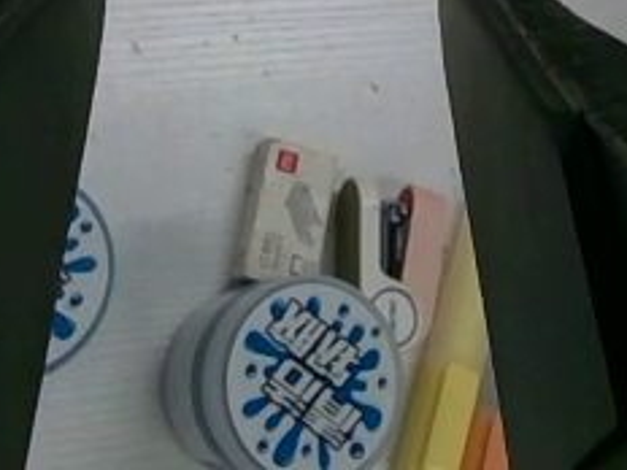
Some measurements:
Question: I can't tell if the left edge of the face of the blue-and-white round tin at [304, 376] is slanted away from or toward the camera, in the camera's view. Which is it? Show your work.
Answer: Normal (right, down, forward): (0.31, -0.14, -0.94)
Result: toward

